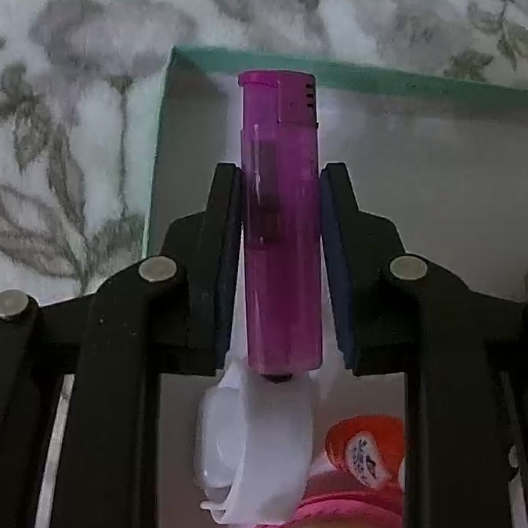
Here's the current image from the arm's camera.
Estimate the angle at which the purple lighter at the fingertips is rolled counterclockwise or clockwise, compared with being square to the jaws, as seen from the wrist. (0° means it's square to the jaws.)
1° counterclockwise.
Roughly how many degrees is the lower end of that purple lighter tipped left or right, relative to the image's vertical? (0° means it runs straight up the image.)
1° right.
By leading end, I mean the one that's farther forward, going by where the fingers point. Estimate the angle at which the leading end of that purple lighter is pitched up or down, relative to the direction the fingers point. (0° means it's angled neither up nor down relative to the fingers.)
60° up.
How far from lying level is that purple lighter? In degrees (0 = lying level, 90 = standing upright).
18°.
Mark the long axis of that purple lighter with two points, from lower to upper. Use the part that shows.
(x=284, y=377) and (x=279, y=69)
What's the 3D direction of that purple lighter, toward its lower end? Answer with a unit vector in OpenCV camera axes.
(0.01, 0.98, 0.18)
